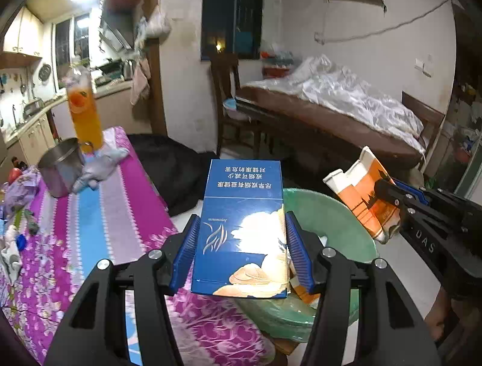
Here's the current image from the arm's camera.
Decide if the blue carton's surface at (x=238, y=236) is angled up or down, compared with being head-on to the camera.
Up
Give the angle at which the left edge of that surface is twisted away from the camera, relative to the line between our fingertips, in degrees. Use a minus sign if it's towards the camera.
2
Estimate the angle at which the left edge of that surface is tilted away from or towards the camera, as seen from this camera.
Away by 3 deg
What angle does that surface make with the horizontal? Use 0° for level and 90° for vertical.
18 deg
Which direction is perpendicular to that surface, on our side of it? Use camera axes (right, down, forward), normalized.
[-0.03, -0.57, -0.82]
